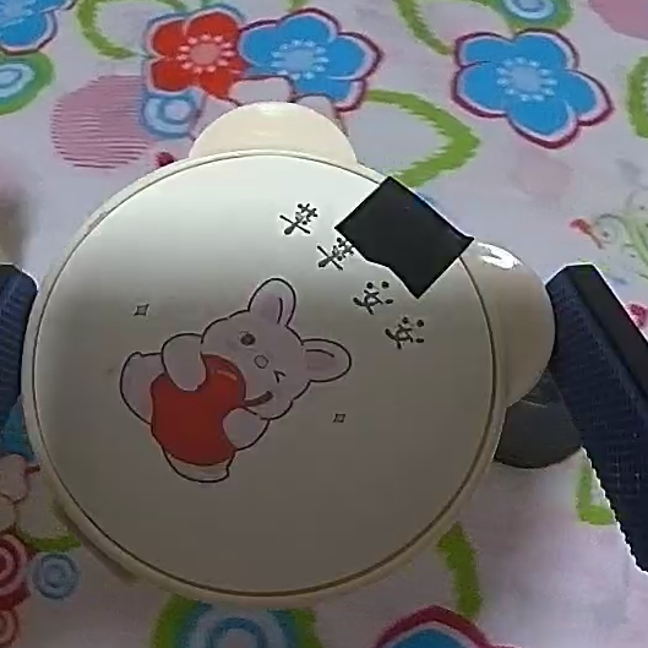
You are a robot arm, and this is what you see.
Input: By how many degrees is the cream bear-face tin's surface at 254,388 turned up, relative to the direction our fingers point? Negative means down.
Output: 45
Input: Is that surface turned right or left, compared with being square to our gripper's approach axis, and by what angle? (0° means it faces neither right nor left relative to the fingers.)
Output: 4 deg left.
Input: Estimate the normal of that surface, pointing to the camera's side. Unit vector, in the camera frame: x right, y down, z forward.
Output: x=0.00, y=-0.20, z=-0.98
